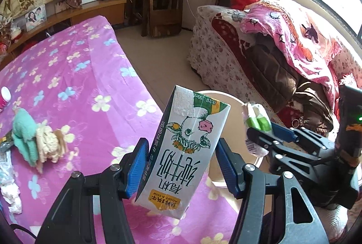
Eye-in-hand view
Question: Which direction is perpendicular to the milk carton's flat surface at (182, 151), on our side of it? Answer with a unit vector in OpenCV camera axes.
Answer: (-0.10, -0.07, -0.99)

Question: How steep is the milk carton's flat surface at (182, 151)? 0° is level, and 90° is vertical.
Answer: 30°

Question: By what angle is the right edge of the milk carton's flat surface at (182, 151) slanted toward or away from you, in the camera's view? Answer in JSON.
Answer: {"direction": "toward", "degrees": 5}

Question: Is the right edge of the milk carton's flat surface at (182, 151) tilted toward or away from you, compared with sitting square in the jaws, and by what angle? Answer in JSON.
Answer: {"direction": "toward", "degrees": 7}

